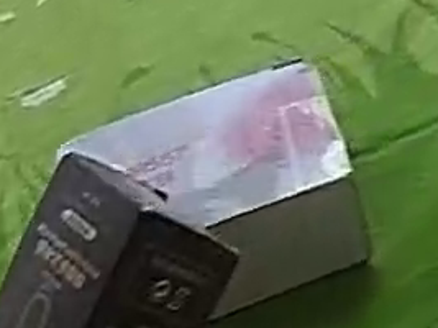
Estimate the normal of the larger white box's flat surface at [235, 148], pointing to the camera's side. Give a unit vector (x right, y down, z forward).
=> [-0.22, -0.77, -0.60]
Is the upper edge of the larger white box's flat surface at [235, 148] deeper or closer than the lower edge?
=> deeper
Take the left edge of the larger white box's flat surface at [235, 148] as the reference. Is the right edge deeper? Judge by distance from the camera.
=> nope
